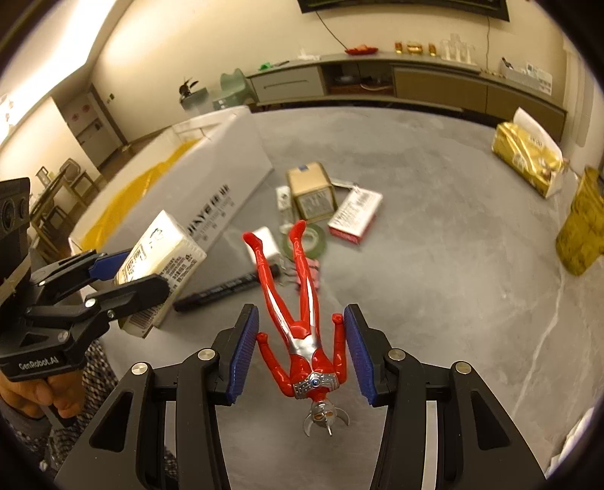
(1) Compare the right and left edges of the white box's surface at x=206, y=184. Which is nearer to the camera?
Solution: The left edge.
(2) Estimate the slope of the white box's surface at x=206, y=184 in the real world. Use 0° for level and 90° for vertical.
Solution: 89°.
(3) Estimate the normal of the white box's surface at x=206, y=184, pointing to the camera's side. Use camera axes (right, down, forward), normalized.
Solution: x=0.85, y=0.22, z=-0.48
